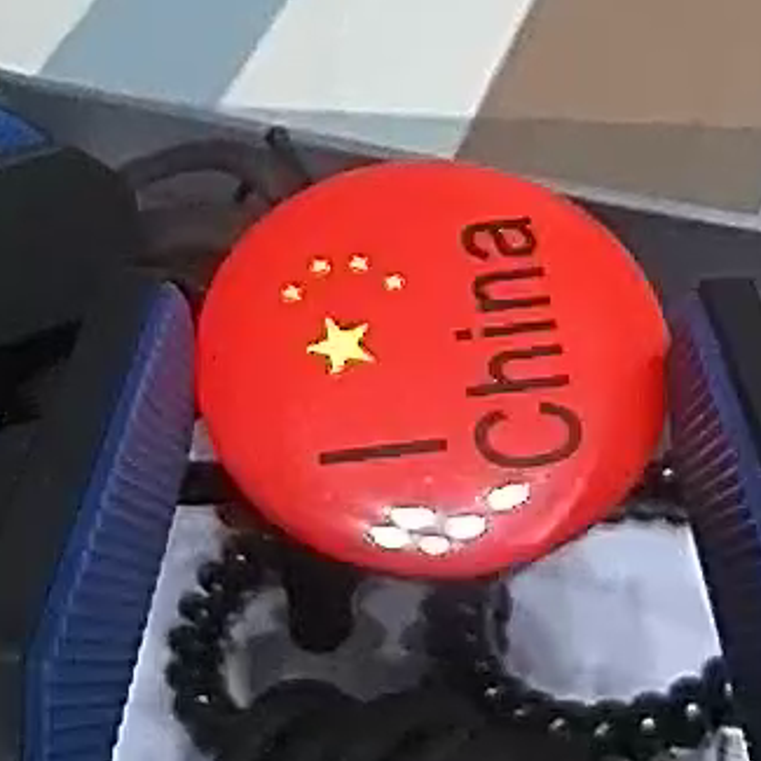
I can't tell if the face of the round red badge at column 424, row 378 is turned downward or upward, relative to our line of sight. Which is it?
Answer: up
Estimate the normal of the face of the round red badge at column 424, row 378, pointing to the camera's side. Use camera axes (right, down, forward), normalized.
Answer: x=-0.01, y=-0.45, z=-0.90
